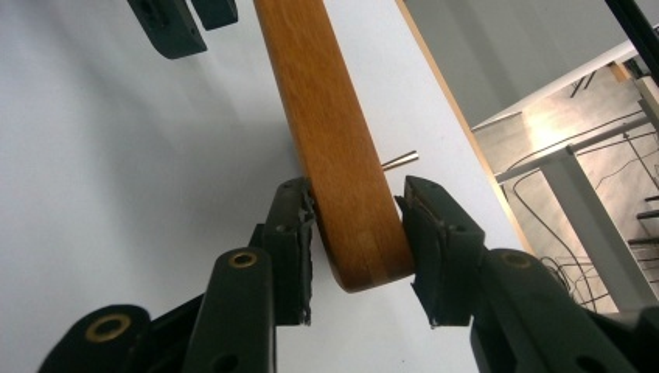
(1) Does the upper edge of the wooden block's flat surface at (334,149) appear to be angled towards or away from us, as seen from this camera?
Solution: Away
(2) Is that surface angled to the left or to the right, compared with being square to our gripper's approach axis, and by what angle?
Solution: Left by 1 degree
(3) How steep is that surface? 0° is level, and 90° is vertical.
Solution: 36 degrees
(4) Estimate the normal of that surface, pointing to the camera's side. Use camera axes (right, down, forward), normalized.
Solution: x=0.00, y=-0.22, z=-0.98
